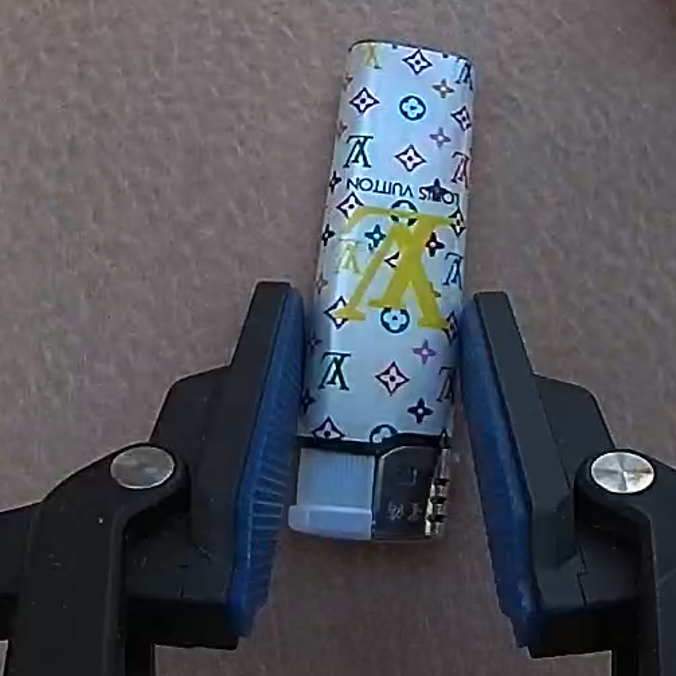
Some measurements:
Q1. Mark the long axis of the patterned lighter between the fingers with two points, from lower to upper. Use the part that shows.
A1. [364, 542] and [418, 45]

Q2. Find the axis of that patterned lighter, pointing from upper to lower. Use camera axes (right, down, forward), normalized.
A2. x=-0.12, y=0.98, z=-0.18

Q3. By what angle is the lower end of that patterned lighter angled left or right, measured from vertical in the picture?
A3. Left by 6°.

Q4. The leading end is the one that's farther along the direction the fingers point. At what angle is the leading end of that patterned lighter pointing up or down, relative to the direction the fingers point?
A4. Up by 47°.

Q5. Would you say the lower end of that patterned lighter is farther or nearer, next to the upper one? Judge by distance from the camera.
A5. Nearer.

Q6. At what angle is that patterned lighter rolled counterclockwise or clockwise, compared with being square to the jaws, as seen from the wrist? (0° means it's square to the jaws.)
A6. Clockwise by 8°.

